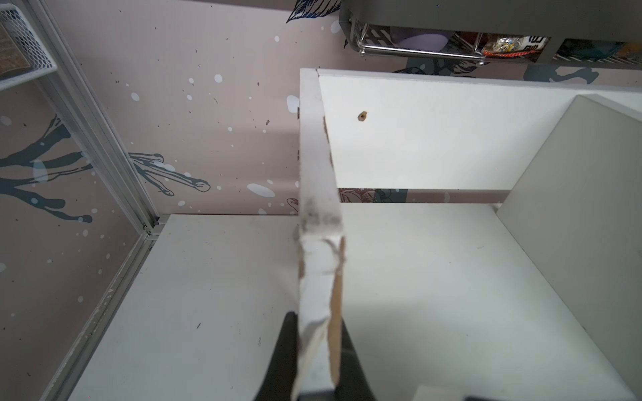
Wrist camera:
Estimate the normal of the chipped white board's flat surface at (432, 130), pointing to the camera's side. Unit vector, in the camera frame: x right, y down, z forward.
[0.08, 0.64, -0.77]
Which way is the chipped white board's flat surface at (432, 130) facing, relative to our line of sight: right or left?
Right.
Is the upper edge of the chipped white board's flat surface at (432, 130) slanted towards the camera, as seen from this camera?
Yes.
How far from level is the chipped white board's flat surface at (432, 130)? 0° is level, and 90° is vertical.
86°.
